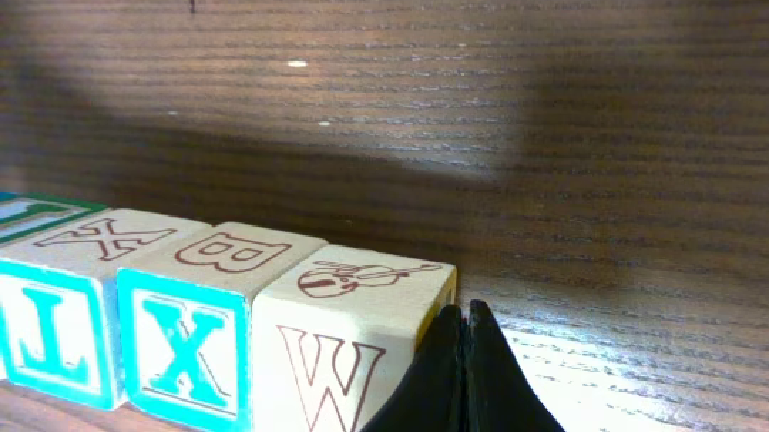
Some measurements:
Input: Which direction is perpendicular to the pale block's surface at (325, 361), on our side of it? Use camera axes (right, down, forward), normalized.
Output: x=-0.36, y=0.23, z=-0.90
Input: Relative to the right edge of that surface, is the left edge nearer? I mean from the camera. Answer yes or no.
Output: no
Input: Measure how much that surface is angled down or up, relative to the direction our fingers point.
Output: 16° up
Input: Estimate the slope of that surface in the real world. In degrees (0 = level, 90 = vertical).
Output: 4°
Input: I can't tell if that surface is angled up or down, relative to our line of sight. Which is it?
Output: down
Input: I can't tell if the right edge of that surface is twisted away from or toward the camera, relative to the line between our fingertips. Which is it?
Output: toward the camera
